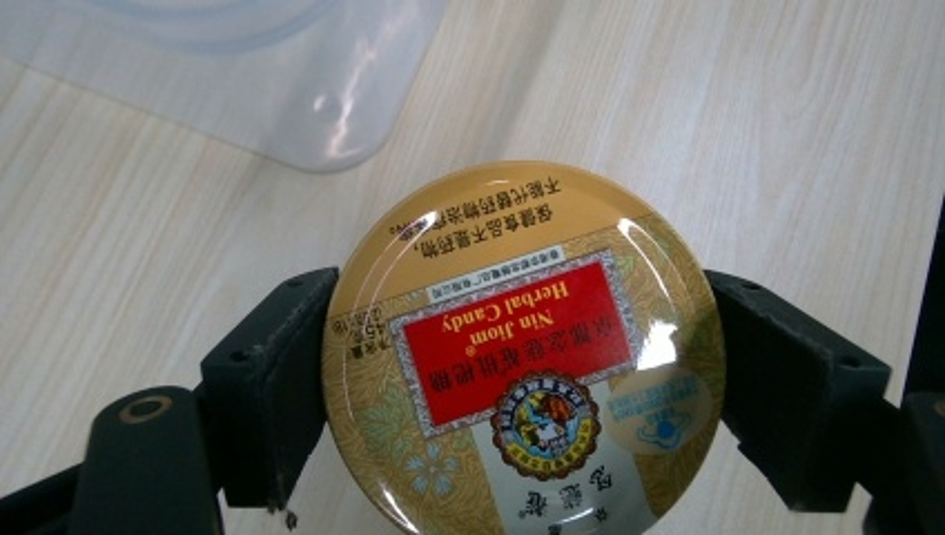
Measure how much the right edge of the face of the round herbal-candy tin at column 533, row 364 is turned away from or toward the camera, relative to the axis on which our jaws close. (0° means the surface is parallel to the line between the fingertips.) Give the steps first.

Normal (right, down, forward): x=0.04, y=-0.07, z=-1.00
Line between the fingertips: x=1.00, y=0.00, z=0.00
Result: 2 degrees away from the camera

